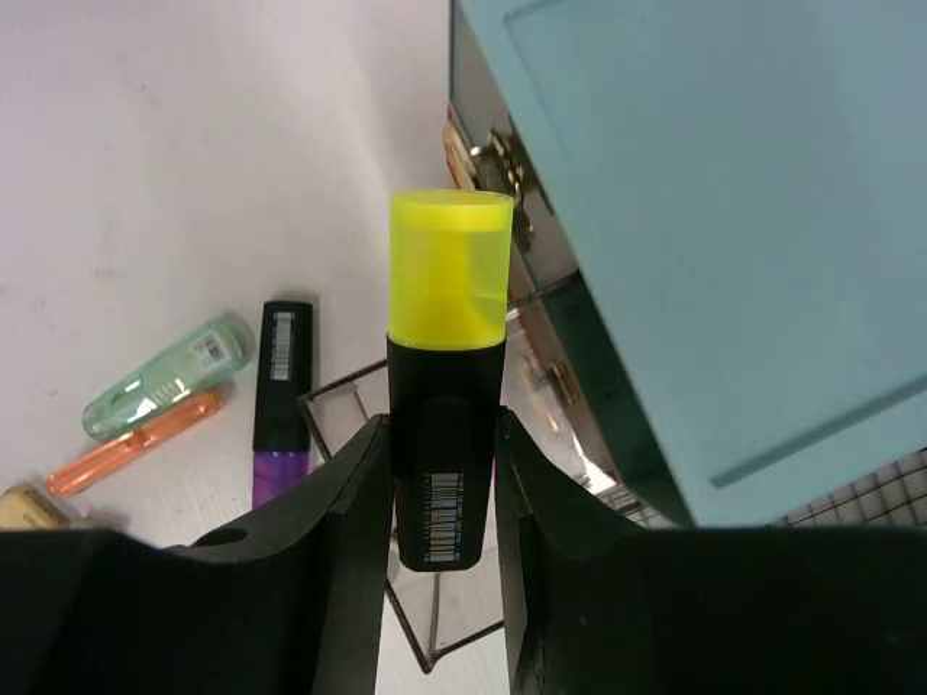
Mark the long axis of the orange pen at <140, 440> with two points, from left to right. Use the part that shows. <48, 491> and <219, 396>
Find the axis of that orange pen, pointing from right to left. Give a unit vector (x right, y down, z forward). x=-0.85, y=0.50, z=-0.17
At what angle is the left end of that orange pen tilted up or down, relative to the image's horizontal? down by 29 deg
